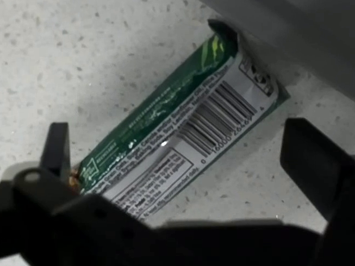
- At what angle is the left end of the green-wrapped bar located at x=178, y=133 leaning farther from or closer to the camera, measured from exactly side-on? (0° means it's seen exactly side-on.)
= Farther by 11°
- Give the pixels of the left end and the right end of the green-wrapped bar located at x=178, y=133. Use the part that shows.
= x=95, y=208 and x=265, y=54
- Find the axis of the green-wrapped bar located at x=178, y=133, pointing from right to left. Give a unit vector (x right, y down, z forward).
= [-0.72, 0.67, 0.18]
